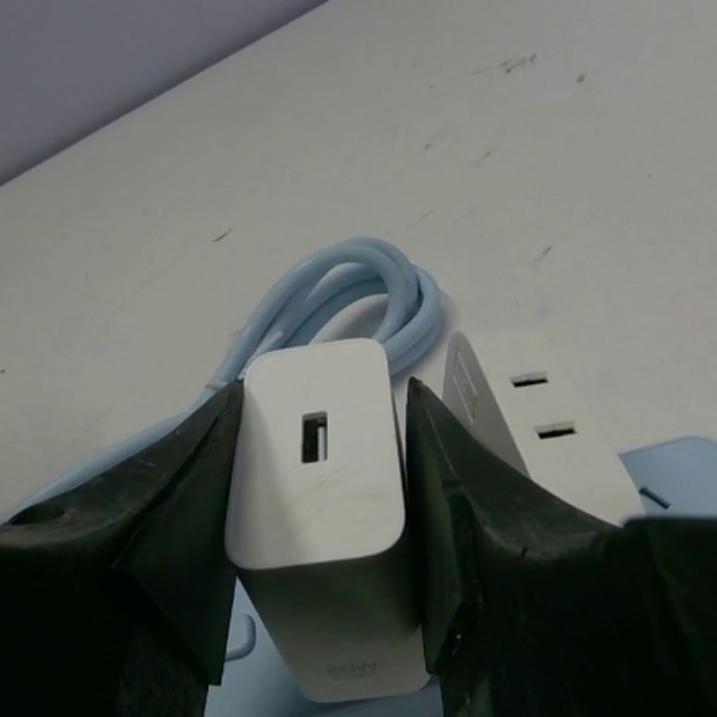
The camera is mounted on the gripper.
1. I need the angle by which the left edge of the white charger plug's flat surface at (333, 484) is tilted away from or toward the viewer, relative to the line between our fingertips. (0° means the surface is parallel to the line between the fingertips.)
1 degree away from the viewer
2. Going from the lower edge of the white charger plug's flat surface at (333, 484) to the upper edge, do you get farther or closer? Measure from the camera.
farther
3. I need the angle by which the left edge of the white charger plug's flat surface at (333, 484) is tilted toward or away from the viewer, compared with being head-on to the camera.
3 degrees away from the viewer
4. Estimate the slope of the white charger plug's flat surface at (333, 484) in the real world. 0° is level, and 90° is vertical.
16 degrees
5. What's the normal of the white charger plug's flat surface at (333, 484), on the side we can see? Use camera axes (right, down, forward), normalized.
[-0.02, -0.70, -0.71]
